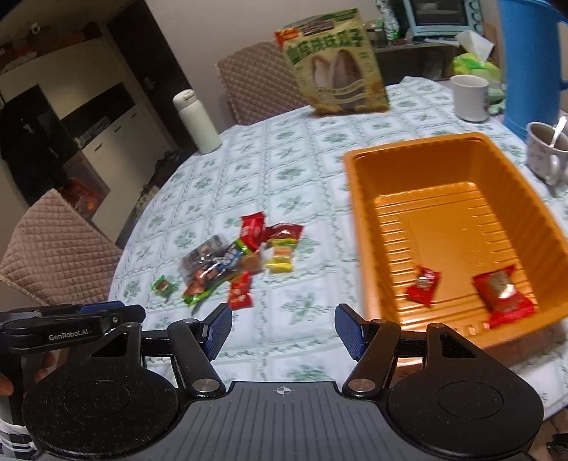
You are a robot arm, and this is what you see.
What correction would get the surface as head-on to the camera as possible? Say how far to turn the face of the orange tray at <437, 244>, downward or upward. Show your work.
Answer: Normal (right, down, forward): (-0.33, -0.67, -0.67)
Result: Turn it 39° down.
